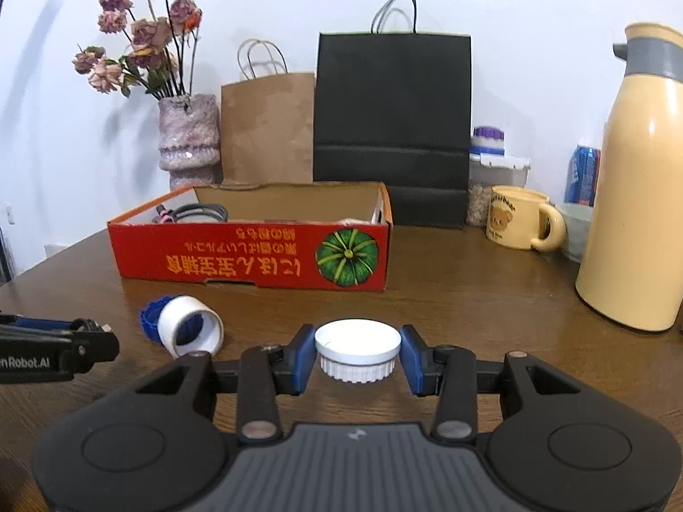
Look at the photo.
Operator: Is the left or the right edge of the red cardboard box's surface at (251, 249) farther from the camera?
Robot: left
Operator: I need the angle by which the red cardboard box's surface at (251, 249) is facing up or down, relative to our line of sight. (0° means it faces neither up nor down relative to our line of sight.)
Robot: 26 deg down
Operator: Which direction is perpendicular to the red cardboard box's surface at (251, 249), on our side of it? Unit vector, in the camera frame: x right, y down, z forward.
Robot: x=-0.08, y=0.43, z=-0.90
